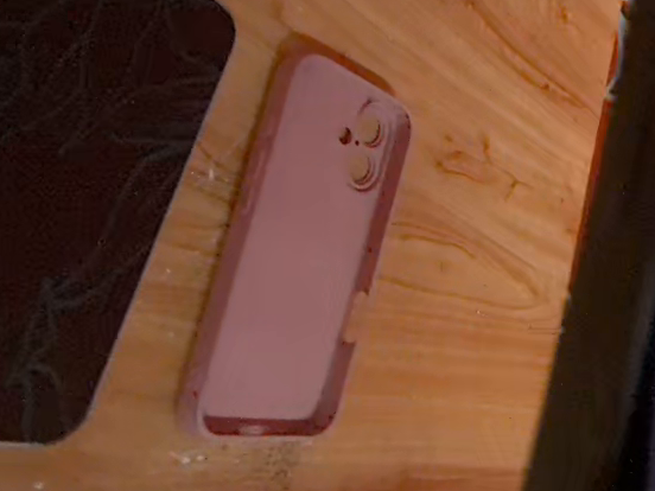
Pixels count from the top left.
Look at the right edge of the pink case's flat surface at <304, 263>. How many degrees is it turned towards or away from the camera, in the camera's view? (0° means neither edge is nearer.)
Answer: away from the camera by 50 degrees
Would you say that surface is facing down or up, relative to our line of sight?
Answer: down
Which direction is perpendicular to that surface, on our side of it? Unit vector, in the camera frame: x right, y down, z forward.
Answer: (0.77, 0.11, -0.62)
